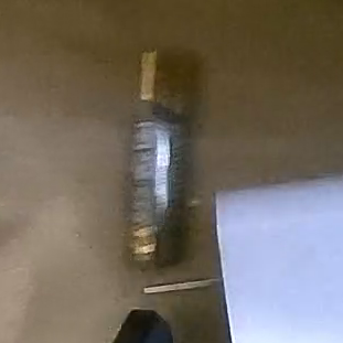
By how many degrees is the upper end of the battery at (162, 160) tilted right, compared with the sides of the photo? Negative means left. 4
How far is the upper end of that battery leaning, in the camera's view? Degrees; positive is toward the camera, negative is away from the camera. -2
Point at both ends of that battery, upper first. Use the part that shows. (172, 50) and (155, 270)
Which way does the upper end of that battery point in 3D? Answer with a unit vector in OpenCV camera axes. x=0.07, y=-1.00, z=0.03
